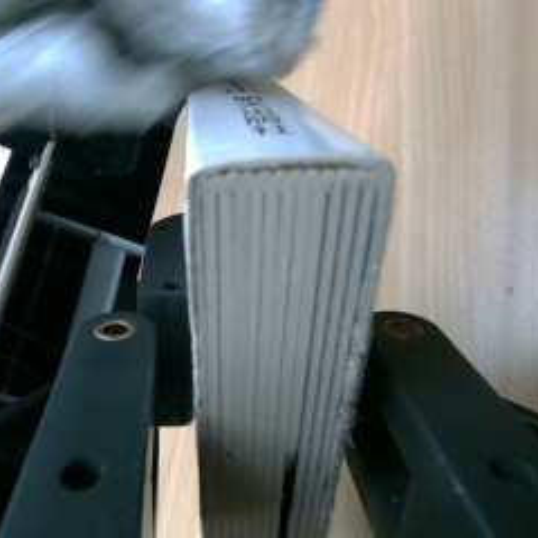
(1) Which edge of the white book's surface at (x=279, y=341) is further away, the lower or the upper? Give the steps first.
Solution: Normal (right, down, forward): (0.10, 0.45, -0.89)
Result: the lower edge
